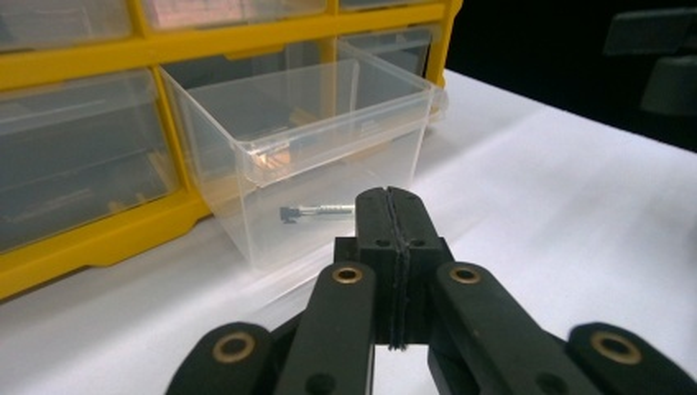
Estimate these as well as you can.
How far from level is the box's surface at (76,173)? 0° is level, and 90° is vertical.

87°

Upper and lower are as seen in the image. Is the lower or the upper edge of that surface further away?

lower

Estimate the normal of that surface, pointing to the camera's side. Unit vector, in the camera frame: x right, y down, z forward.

(0.63, 0.47, -0.61)

